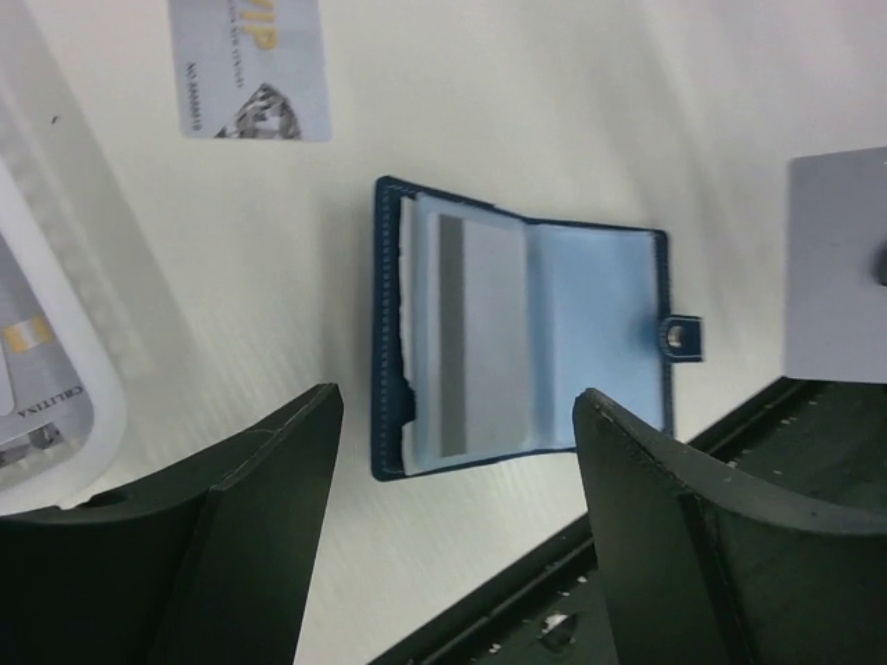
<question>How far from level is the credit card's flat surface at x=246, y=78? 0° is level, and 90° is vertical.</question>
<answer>0°</answer>
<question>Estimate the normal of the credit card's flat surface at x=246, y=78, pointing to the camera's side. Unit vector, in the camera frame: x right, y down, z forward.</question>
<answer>x=0.35, y=-0.07, z=-0.93</answer>
